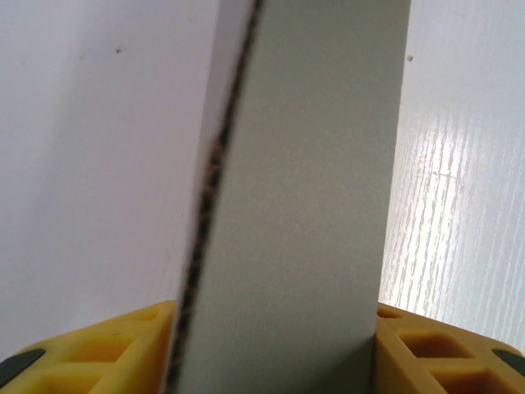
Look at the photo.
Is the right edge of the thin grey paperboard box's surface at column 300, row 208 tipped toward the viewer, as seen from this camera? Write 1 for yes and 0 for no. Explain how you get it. Normal (right, down, forward): (0.17, -0.02, -0.99)
Result: 0
